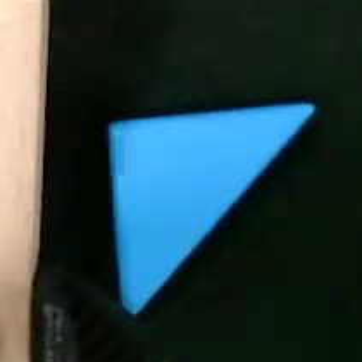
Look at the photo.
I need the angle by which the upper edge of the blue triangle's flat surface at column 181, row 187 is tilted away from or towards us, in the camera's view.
Towards us by 12°
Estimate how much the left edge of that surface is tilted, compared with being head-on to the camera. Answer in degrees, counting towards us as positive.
4
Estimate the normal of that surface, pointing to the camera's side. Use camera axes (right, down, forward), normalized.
[0.07, 0.20, -0.98]
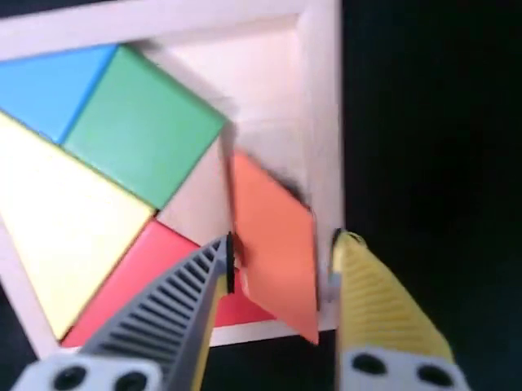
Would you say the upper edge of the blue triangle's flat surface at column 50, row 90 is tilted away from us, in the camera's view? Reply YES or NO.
NO
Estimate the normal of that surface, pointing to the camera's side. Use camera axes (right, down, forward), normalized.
[0.01, 0.37, -0.93]
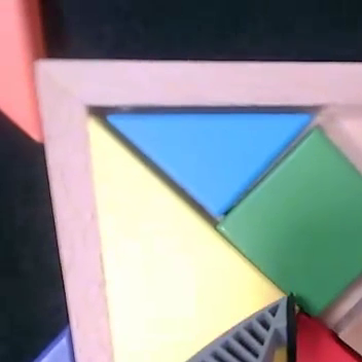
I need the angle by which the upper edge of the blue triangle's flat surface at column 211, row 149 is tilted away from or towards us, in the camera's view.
Towards us by 3°
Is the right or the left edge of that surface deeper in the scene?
The left edge
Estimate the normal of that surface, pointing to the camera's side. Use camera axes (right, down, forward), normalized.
[-0.21, 0.11, -0.97]
